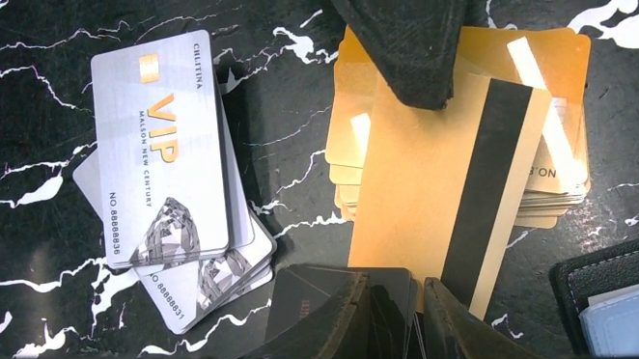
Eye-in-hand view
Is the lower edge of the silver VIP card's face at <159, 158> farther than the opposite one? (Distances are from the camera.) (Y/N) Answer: N
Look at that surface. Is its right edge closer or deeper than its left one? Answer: Closer.
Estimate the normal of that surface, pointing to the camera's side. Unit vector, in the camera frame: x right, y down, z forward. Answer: (-0.36, -0.16, -0.92)
